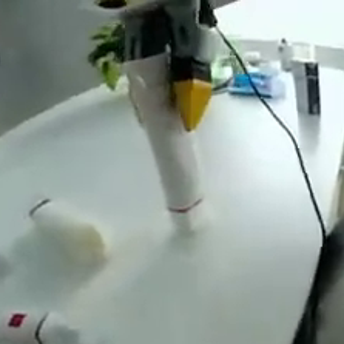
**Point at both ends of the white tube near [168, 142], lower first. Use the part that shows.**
[195, 229] and [136, 59]

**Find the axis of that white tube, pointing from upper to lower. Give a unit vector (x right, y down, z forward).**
[0.26, 0.90, 0.36]

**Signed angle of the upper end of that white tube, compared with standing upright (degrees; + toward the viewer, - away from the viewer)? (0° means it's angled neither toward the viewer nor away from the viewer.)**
-4

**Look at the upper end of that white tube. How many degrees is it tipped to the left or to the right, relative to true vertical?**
5° left

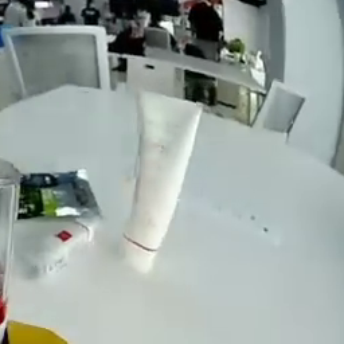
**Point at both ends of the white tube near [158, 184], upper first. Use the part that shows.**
[171, 96] and [133, 269]

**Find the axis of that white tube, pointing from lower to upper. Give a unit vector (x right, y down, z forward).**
[0.23, -0.89, -0.39]

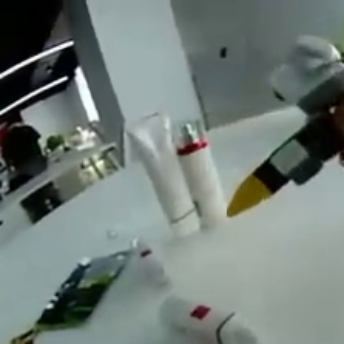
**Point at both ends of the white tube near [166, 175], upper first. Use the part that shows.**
[144, 117] and [188, 234]

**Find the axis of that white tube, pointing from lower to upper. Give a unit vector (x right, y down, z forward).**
[-0.35, -0.92, -0.20]

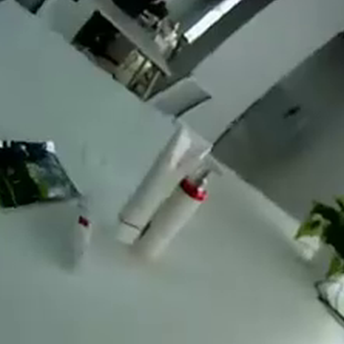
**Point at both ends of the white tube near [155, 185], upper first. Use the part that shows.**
[195, 134] and [120, 240]

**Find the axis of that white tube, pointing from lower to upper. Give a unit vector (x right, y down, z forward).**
[0.60, -0.75, -0.27]

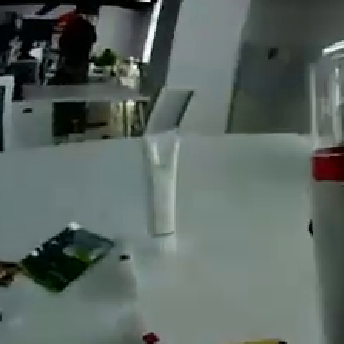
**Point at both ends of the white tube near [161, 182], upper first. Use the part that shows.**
[163, 129] and [163, 235]

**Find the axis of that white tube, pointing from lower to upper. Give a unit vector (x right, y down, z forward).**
[0.02, -0.97, -0.25]

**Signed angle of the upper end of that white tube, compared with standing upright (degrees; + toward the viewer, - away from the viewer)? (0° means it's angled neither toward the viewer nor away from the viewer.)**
-4

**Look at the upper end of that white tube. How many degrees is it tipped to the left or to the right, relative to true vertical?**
0°

